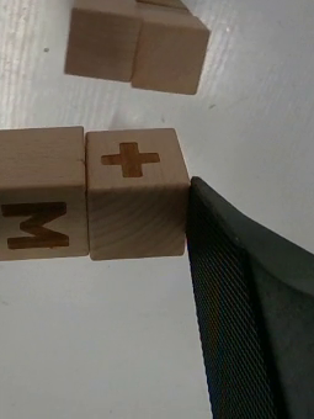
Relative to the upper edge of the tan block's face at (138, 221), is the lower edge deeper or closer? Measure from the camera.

Deeper.

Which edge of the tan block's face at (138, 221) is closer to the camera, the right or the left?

The left edge.

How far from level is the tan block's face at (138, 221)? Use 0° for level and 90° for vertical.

7 degrees.

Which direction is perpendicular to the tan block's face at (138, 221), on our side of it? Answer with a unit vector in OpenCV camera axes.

[0.14, 0.64, -0.75]

